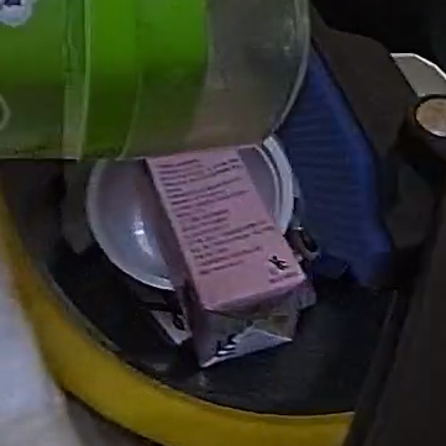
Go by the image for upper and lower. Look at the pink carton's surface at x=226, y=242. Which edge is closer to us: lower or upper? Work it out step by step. Normal (right, down, forward): [0.05, -0.46, -0.89]
Result: Lower
